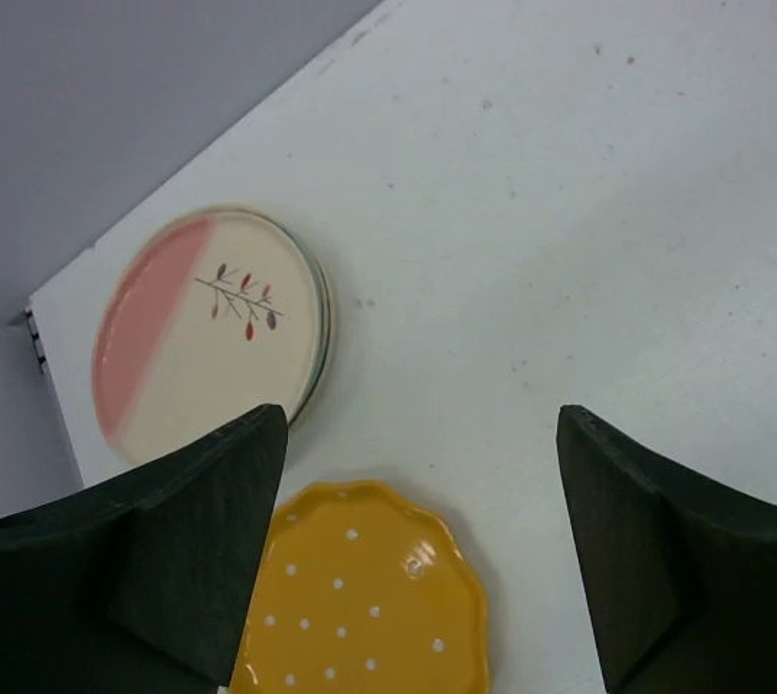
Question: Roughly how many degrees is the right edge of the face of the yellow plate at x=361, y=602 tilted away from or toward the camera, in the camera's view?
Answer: toward the camera by 26 degrees

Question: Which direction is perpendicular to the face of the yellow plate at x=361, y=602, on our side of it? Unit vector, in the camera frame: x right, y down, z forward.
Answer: (-0.39, -0.22, -0.89)

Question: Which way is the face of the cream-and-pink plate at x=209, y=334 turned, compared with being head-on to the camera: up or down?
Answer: up

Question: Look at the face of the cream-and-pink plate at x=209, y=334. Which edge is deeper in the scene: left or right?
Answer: the left edge

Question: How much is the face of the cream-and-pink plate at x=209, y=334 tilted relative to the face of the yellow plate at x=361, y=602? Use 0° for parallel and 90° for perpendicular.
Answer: 3 degrees

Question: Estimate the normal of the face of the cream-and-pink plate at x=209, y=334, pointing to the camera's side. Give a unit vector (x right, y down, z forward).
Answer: (-0.43, -0.19, -0.88)

